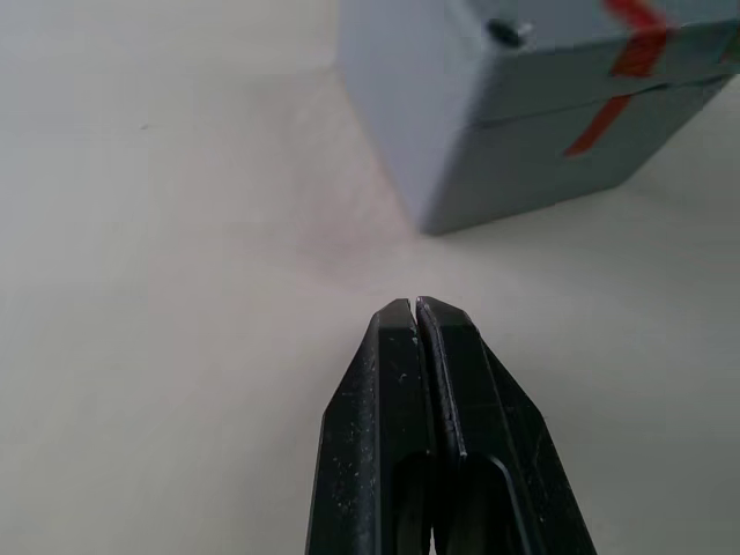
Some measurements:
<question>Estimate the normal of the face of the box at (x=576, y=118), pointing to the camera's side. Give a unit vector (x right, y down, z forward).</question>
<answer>[0.30, 0.88, -0.36]</answer>
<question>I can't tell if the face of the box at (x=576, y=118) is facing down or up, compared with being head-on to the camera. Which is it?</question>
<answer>down</answer>
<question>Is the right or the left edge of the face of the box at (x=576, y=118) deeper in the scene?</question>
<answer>the right edge</answer>
